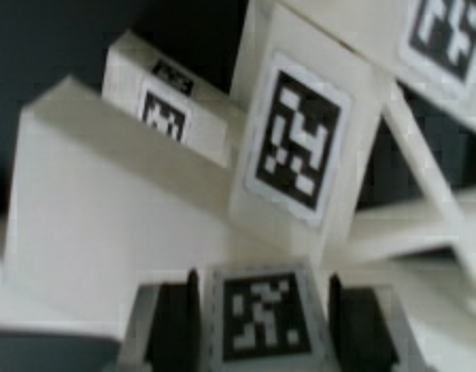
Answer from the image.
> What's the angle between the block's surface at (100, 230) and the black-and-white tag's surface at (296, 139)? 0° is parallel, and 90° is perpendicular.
1°
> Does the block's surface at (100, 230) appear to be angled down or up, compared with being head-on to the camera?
down
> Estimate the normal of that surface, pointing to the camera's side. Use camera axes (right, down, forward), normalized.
x=0.03, y=0.29, z=-0.96
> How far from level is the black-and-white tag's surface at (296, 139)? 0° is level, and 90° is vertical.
2°
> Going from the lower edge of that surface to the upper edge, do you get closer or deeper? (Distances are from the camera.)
closer
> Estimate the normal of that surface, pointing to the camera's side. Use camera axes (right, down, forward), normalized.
x=0.05, y=0.30, z=-0.95
